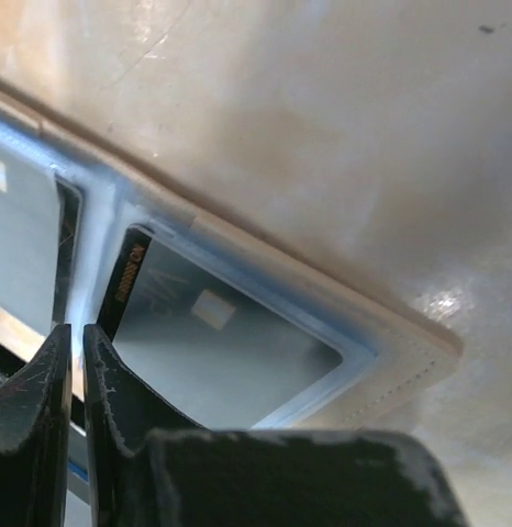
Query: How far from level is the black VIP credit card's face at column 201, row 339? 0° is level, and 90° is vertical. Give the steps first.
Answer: Normal (right, down, forward): (-0.34, 0.61, -0.72)
Up: (-0.38, 0.61, -0.70)
Result: 2 deg
